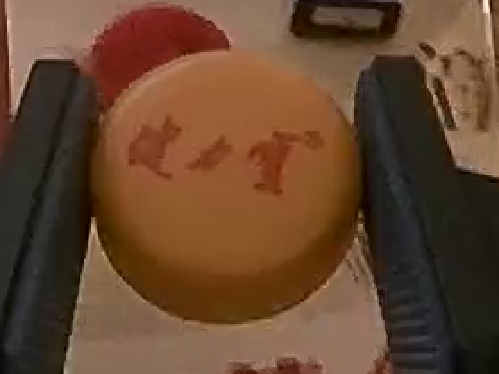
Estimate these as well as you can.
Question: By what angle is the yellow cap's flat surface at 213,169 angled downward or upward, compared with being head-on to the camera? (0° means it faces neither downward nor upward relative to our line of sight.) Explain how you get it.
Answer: Normal (right, down, forward): x=0.02, y=-0.40, z=-0.91
Result: 25 degrees up.

